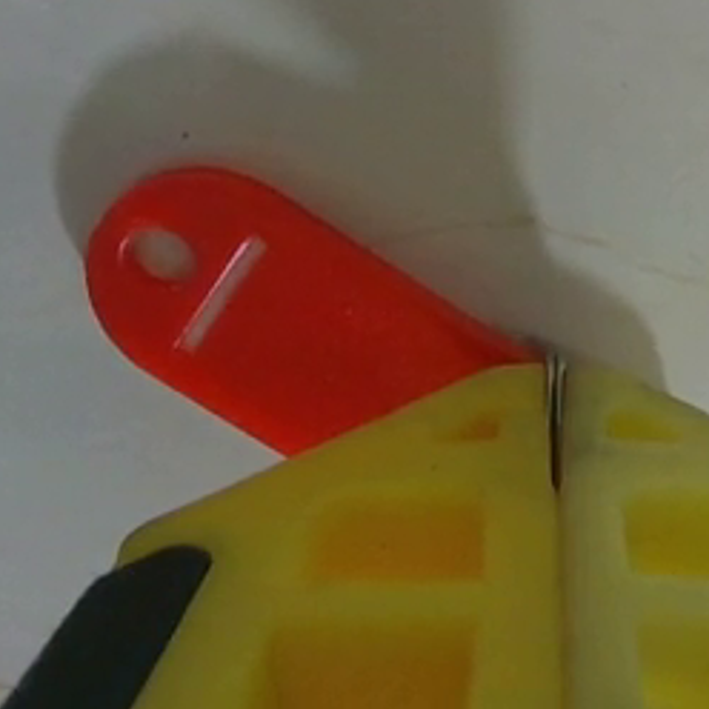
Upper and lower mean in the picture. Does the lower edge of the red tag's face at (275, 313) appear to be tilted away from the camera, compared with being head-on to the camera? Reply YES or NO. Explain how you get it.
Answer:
Normal (right, down, forward): (-0.15, 0.56, -0.82)
Result: YES
